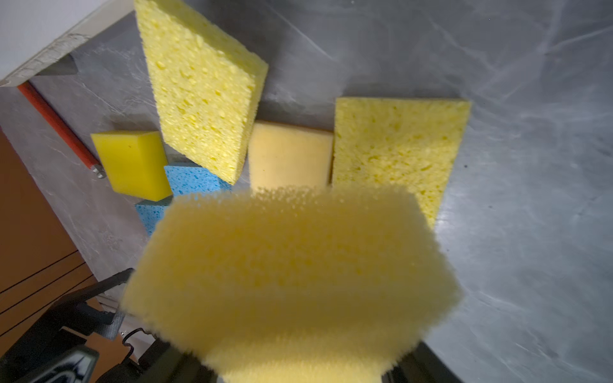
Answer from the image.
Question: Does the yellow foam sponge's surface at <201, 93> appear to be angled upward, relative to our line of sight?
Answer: No.

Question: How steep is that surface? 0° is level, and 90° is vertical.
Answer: 23°.

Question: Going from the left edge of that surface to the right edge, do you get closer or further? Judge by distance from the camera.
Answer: Closer.

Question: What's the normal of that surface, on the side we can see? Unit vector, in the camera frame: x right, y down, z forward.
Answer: [-0.40, 0.72, -0.57]

